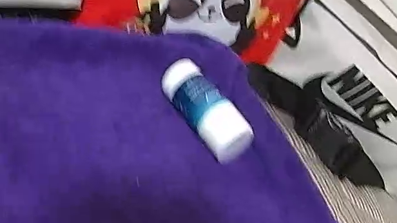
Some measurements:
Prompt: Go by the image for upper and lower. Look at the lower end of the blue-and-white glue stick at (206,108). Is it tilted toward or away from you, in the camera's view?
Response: Toward

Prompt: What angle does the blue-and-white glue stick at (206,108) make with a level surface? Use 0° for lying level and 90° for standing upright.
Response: 2°

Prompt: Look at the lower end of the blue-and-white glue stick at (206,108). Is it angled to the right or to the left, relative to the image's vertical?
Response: Right

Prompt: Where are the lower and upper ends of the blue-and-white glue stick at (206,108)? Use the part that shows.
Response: (240,154) and (170,65)

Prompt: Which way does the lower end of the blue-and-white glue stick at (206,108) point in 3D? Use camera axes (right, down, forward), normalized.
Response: [0.57, 0.71, -0.41]

